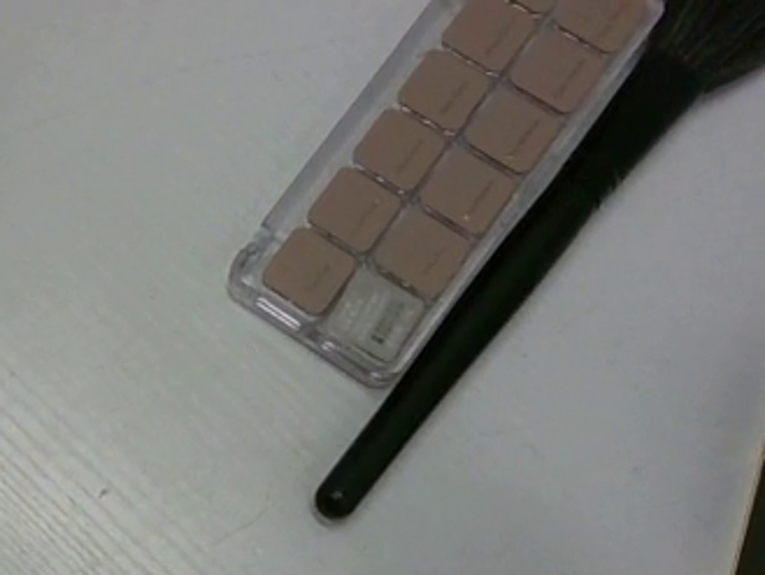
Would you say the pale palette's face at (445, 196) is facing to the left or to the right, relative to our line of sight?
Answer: right
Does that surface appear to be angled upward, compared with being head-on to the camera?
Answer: yes
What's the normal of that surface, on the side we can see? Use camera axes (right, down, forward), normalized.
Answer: [0.26, -0.42, -0.87]
